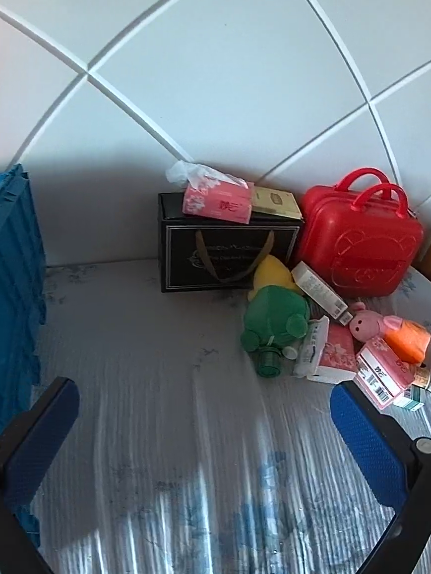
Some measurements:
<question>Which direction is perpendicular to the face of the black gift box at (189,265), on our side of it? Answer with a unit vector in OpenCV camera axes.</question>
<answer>(0.10, 0.70, -0.70)</answer>
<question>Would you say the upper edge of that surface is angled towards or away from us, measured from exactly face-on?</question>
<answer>towards</answer>
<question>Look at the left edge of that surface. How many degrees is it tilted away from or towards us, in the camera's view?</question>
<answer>towards by 3 deg</answer>
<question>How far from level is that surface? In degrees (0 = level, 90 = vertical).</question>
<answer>90 deg</answer>
